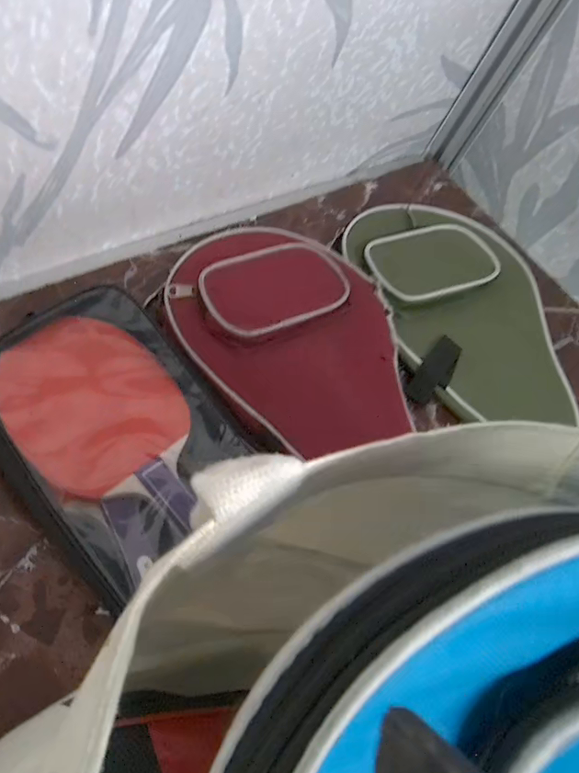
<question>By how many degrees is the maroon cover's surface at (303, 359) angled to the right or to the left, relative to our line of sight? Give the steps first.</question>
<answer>Normal (right, down, forward): [0.27, -0.48, -0.83]
Result: right by 19°</answer>
